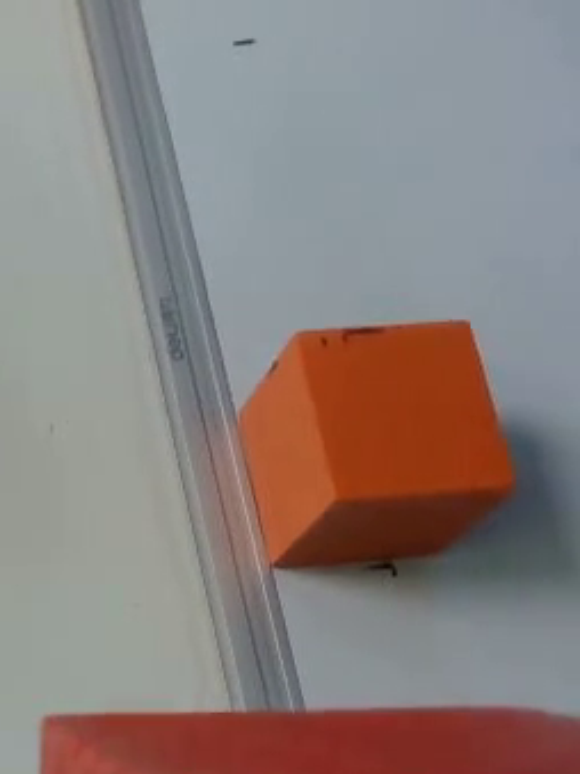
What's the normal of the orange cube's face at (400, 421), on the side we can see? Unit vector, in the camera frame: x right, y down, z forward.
x=0.24, y=-0.49, z=-0.84

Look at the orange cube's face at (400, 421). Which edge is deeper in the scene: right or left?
The right edge

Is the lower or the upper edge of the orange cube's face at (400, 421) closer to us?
The lower edge

